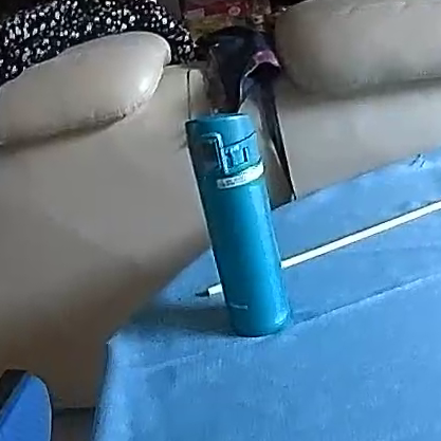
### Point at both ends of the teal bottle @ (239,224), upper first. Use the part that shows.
(216,111) and (263,336)

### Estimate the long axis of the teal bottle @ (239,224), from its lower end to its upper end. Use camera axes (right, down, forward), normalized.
(-0.20, -0.88, -0.43)

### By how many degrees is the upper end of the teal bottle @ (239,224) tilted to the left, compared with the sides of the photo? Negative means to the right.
12

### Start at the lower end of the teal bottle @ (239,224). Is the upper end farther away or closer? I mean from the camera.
Closer.

